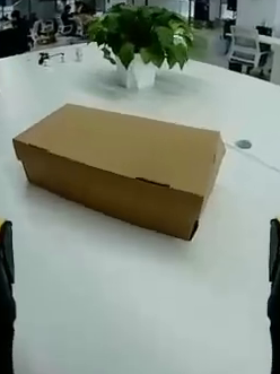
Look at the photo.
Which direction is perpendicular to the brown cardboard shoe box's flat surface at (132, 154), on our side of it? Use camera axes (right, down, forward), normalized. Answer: x=0.00, y=-0.74, z=-0.68
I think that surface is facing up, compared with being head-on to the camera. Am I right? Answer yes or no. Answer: Yes
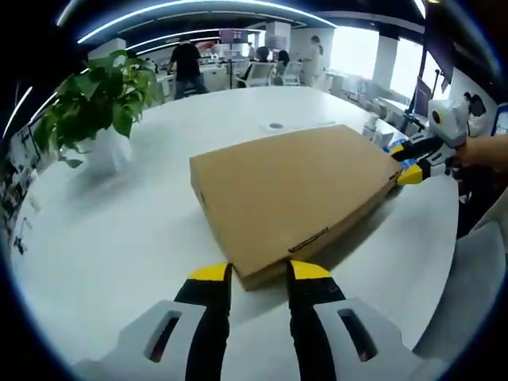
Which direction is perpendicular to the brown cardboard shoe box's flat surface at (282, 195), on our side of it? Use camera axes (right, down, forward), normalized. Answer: x=0.00, y=-0.68, z=-0.73
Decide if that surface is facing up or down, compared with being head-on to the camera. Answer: Up
